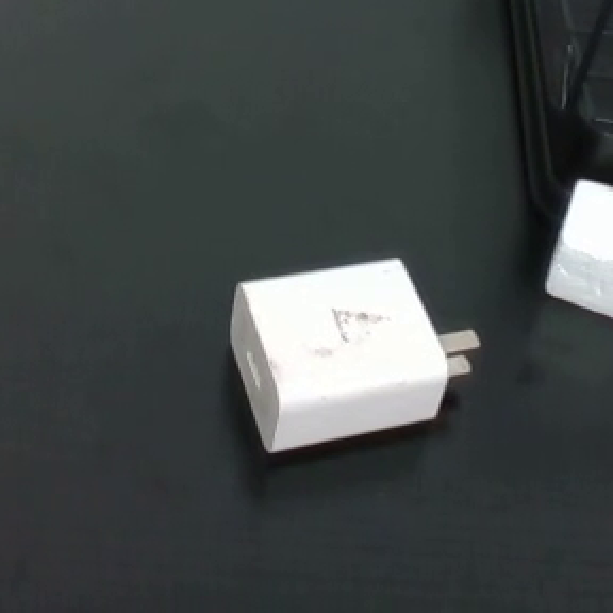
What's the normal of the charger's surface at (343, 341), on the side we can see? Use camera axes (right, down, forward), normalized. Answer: x=0.11, y=-0.63, z=-0.77
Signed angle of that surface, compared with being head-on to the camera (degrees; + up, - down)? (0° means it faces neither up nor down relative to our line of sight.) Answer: 38
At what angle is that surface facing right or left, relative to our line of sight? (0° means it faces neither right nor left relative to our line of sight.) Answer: 9° right
